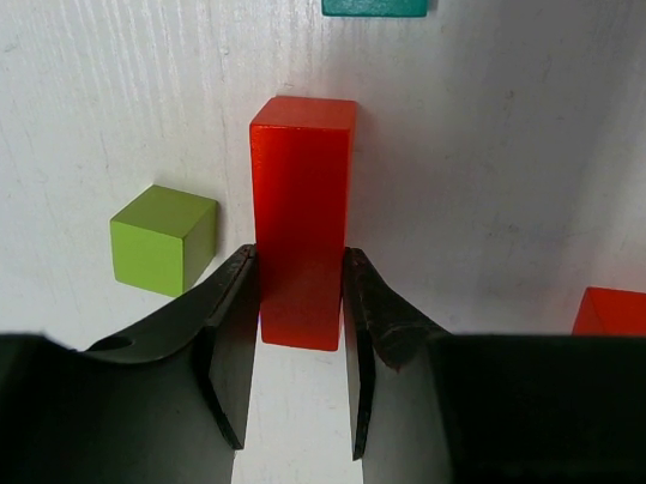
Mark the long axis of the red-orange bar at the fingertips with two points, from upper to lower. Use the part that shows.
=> x=303, y=97 and x=298, y=349
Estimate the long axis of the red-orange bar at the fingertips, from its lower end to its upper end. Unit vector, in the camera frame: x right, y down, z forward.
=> x=0.04, y=-0.83, z=-0.56
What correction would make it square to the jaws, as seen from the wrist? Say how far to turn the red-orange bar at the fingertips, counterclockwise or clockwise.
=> Turn it 2° counterclockwise
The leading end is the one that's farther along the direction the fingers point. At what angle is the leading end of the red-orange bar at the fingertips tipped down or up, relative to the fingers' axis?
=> 69° up
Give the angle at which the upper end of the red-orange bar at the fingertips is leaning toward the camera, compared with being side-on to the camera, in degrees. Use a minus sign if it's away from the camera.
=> 35
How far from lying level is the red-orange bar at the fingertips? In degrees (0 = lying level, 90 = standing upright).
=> 0°
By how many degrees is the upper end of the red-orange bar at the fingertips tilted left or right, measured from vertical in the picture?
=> 1° right
